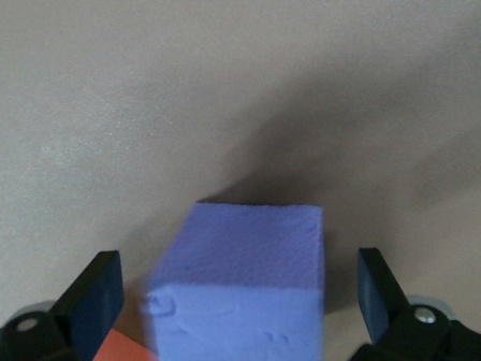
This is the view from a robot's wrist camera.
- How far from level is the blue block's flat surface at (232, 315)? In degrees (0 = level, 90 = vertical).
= 2 degrees
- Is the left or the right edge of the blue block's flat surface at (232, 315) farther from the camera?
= the left edge
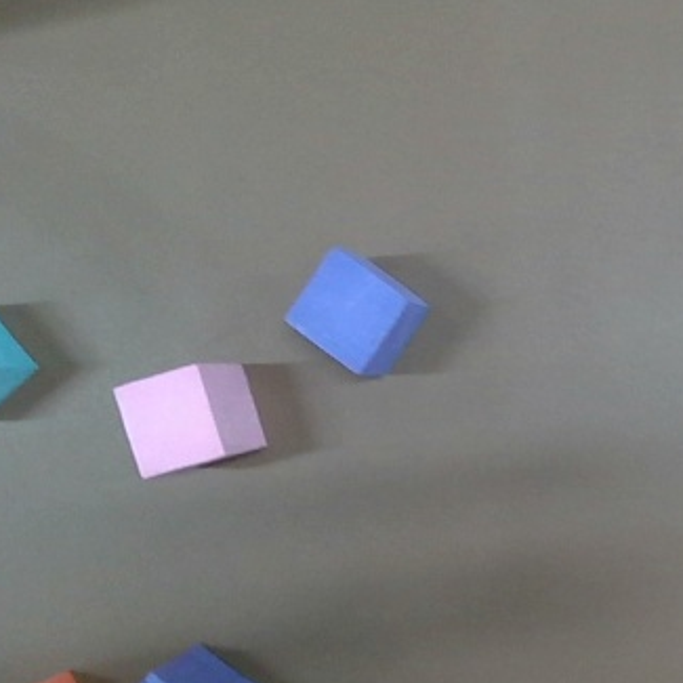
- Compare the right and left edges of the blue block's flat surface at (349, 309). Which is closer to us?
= the right edge
